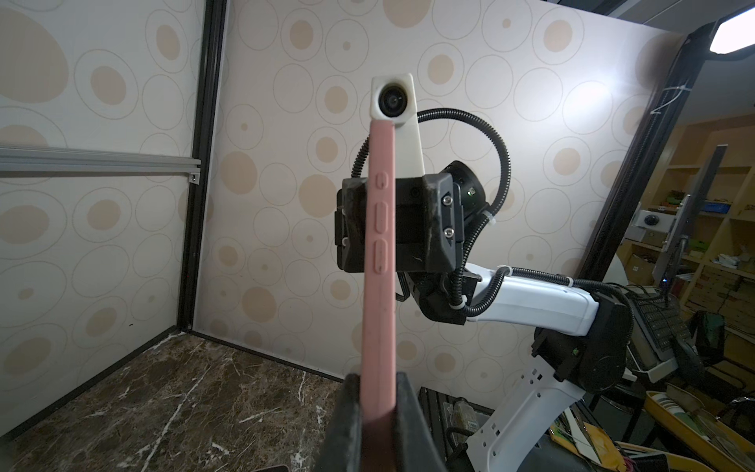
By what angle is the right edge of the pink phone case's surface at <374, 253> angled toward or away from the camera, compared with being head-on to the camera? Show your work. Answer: Normal (right, down, forward): x=-0.03, y=-0.37, z=-0.93
Result: toward by 2 deg
